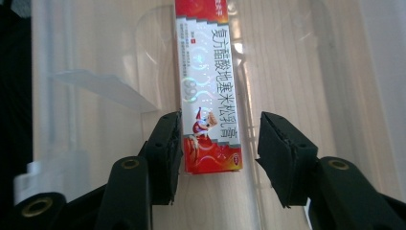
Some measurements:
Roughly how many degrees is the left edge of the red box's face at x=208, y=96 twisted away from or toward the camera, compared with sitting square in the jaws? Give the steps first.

Normal (right, down, forward): [-0.04, -0.12, -0.99]
Line between the fingertips: [1.00, 0.01, 0.01]
Result: Away by 3 degrees

